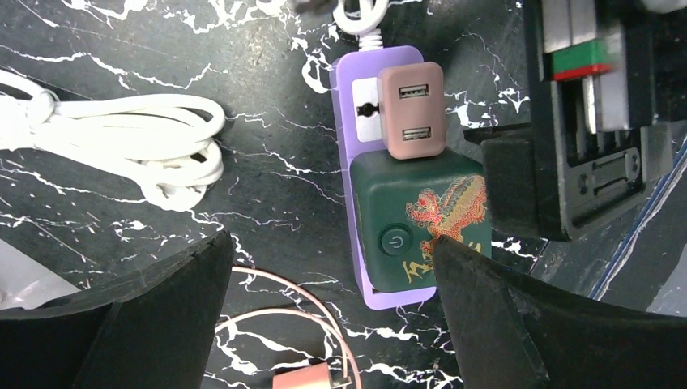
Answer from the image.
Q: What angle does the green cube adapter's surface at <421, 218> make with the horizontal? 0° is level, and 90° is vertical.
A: 3°
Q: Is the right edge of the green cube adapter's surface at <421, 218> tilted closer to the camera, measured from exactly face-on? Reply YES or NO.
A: NO
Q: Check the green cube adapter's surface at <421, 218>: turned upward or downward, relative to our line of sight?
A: down
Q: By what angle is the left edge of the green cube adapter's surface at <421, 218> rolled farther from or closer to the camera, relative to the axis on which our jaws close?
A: 4° closer
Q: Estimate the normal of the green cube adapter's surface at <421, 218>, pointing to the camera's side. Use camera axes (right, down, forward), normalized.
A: (0.09, 0.25, -0.96)
